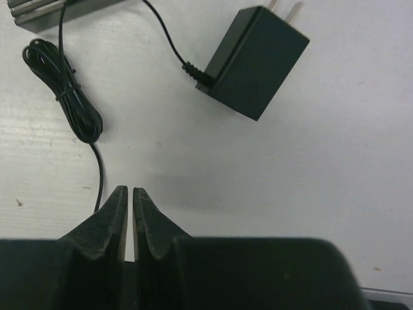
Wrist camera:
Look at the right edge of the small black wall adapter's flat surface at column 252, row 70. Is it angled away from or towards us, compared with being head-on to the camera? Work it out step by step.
Normal (right, down, forward): (0.31, 0.31, -0.90)
Result: away
